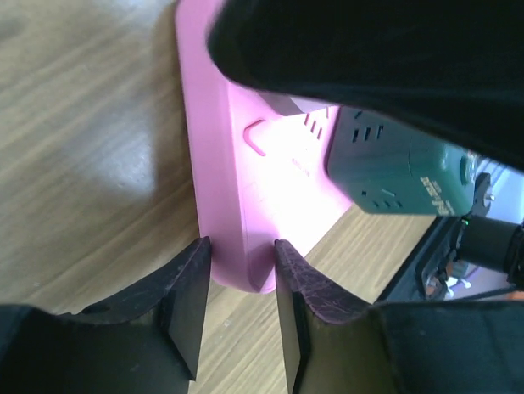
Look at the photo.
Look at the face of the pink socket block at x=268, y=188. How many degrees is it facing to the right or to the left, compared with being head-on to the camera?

right by 48°

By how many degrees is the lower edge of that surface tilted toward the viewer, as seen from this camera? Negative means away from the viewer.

-1

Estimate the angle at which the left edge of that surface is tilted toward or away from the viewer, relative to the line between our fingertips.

toward by 46°

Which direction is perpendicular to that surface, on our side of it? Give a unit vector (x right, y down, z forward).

[0.73, 0.03, -0.68]

